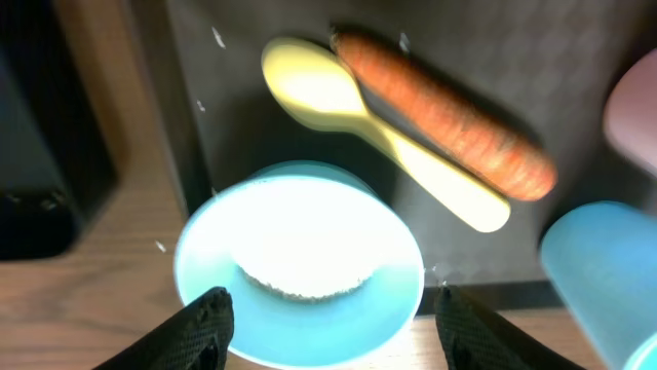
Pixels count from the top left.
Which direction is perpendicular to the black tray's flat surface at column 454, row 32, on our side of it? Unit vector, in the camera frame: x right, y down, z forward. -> x=-0.01, y=0.43, z=-0.90
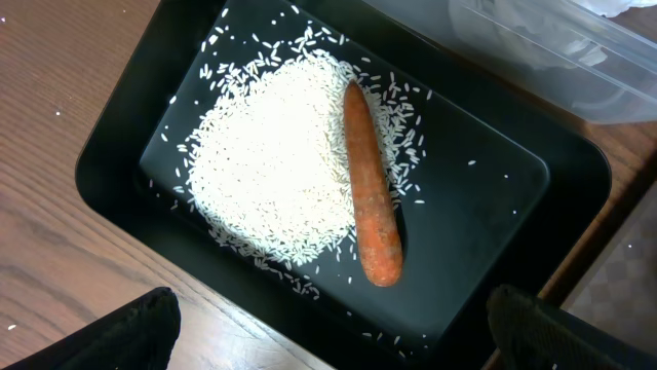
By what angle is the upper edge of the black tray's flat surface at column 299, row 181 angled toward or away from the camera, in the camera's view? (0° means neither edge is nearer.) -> 4 degrees toward
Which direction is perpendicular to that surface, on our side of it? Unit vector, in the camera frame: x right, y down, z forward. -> x=-0.09, y=0.07, z=-0.99
